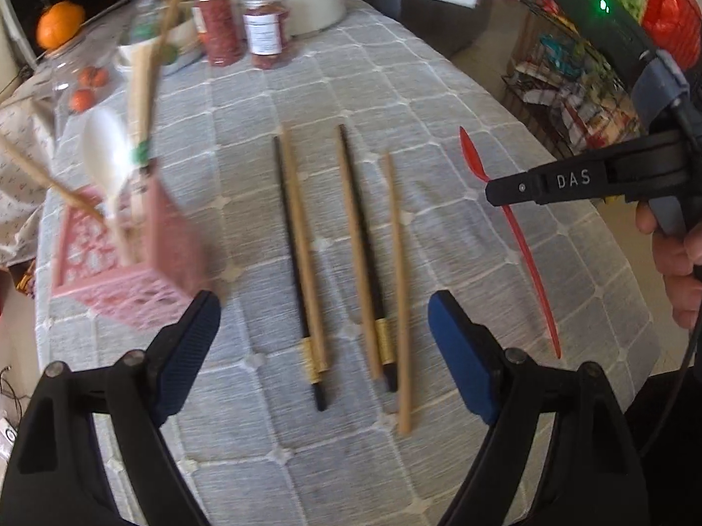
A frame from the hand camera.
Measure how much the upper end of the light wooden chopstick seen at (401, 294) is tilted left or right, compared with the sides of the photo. left by 3 deg
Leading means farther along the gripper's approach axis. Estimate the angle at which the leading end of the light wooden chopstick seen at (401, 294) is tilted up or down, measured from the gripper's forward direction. up by 42 deg
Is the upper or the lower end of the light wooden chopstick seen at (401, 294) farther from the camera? upper
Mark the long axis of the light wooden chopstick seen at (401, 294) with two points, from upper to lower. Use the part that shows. (387, 151) and (404, 435)
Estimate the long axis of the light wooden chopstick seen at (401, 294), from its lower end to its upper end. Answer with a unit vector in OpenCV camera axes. (0.00, -0.92, 0.40)
